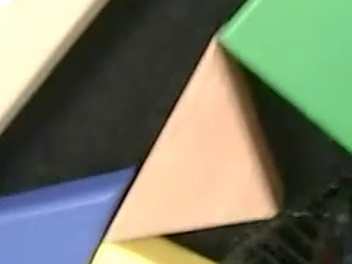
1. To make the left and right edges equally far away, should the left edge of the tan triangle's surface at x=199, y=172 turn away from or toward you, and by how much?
turn it 20° toward me
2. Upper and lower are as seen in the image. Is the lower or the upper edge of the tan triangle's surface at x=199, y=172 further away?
the lower edge
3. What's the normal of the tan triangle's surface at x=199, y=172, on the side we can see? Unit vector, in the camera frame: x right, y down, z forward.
[-0.32, 0.45, -0.83]
